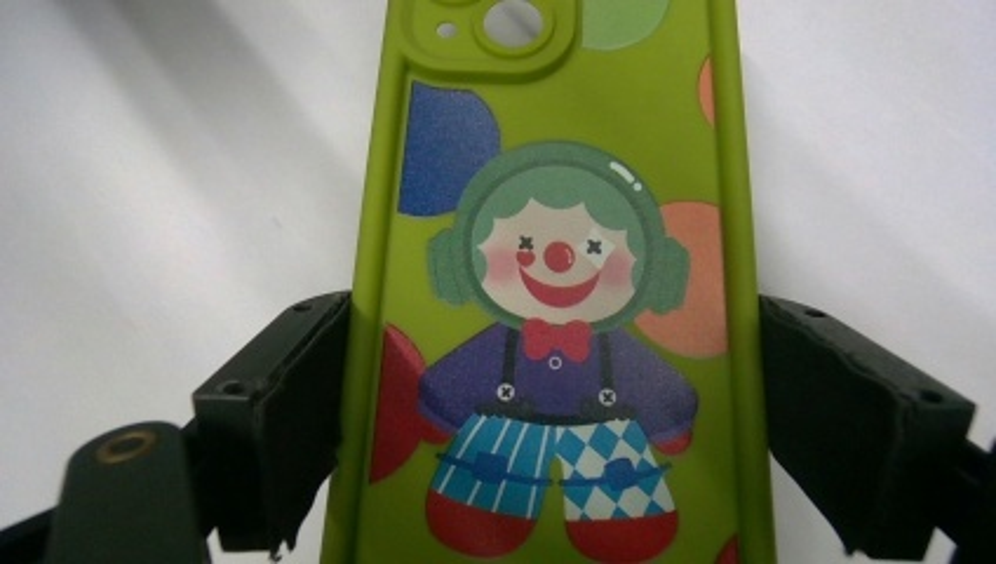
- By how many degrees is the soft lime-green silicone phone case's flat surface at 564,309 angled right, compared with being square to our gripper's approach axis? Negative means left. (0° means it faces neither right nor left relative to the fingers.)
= -2
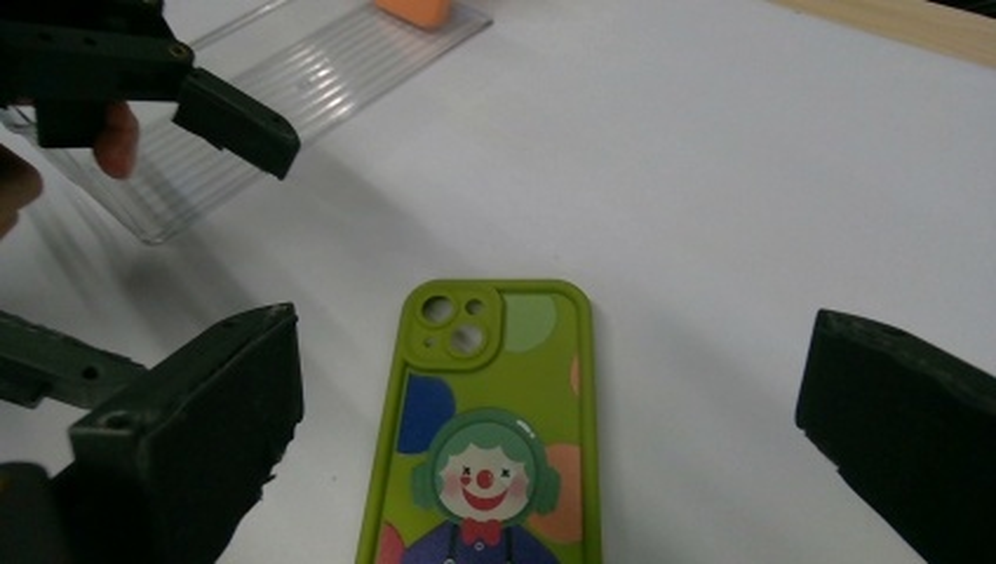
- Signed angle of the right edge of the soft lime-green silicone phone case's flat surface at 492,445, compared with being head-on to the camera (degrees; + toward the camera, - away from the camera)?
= 7
